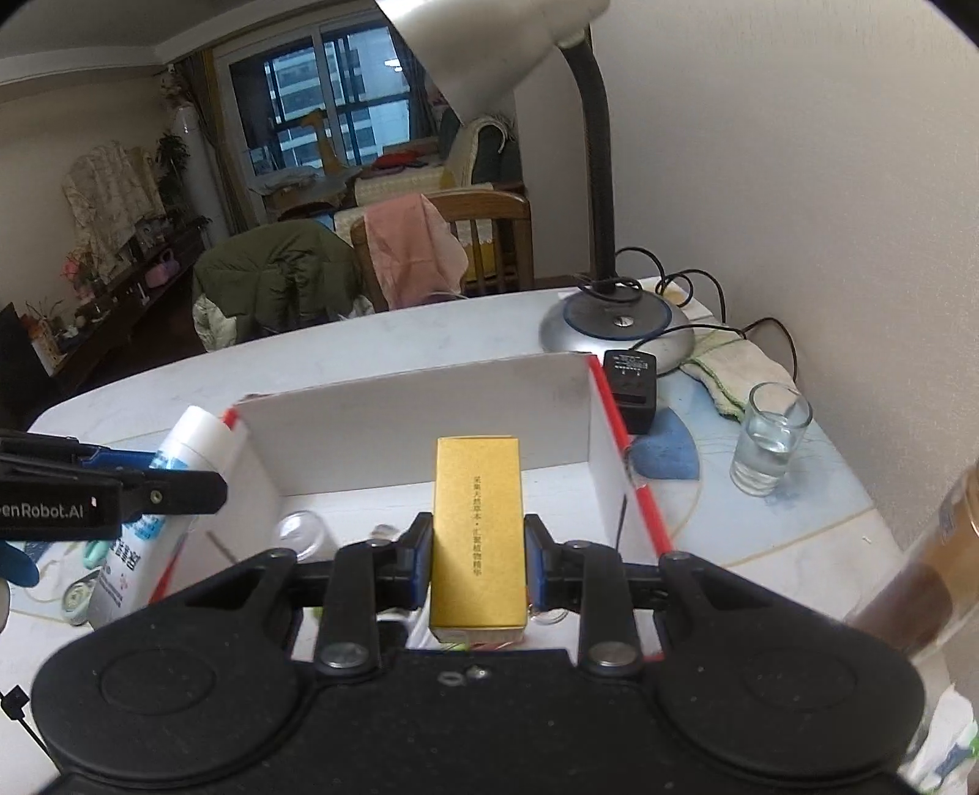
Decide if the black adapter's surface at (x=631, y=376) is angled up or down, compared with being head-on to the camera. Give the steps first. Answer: Normal (right, down, forward): (-0.10, -0.76, -0.64)
Result: Up.
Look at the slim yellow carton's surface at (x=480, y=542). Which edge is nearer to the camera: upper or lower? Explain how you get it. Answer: Normal (right, down, forward): (0.01, -0.67, -0.75)
Result: Lower.
